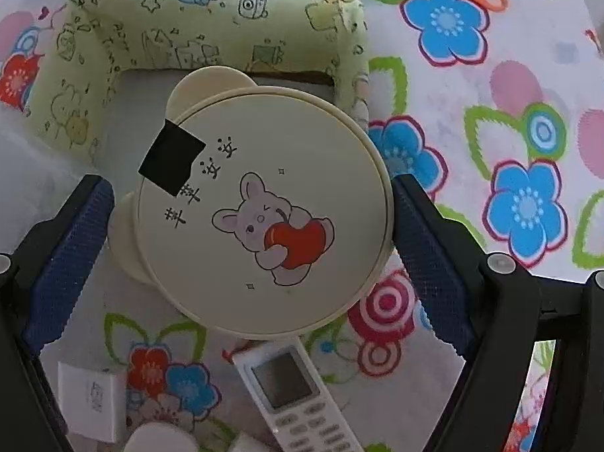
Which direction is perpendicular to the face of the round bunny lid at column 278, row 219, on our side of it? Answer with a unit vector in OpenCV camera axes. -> (0.06, 0.15, -0.99)
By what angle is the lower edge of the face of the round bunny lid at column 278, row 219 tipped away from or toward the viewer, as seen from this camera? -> 8 degrees away
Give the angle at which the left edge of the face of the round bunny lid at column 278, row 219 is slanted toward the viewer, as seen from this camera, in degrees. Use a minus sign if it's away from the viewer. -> 0
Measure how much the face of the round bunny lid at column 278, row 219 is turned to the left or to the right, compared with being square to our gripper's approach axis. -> 5 degrees left
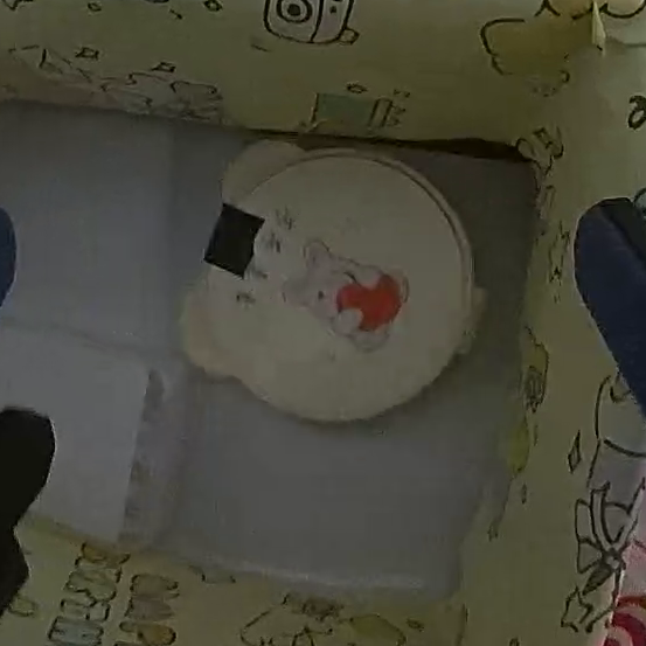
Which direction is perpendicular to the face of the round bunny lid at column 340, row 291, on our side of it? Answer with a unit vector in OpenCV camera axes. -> (-0.10, 0.04, -0.99)
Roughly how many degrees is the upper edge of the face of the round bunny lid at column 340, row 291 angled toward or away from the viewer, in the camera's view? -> 0 degrees
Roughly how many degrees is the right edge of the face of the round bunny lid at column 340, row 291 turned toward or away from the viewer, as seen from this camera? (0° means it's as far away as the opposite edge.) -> 5 degrees toward
